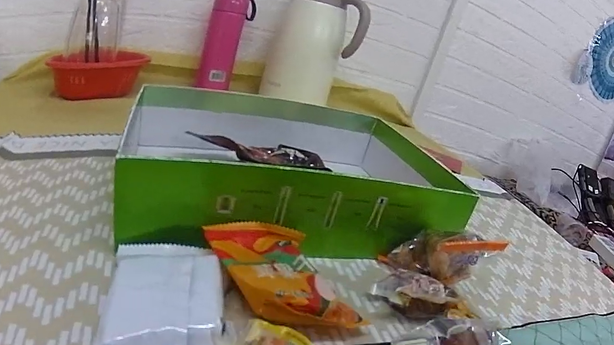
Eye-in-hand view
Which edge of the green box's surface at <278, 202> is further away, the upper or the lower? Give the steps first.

Normal (right, down, forward): [0.27, 0.42, -0.86]
Result: The lower edge.

